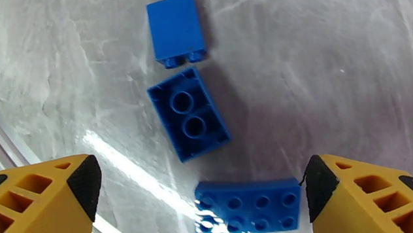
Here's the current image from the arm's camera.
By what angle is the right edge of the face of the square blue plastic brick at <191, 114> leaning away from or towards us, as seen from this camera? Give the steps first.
Normal (right, down, forward): [-0.14, 0.05, -0.99]
Result: 11 degrees towards us
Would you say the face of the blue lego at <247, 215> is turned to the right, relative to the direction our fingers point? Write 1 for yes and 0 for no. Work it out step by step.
Normal (right, down, forward): [-0.10, -0.01, -0.99]
Fingers: [-0.02, -0.69, 0.72]
Result: 0
